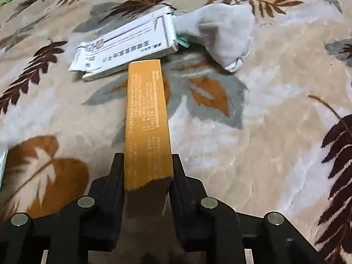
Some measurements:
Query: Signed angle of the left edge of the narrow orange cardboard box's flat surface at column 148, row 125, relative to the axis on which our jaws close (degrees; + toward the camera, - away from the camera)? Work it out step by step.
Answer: Normal (right, down, forward): [0.03, -0.65, -0.76]
Line between the fingertips: [0.99, -0.01, 0.14]
Result: -4
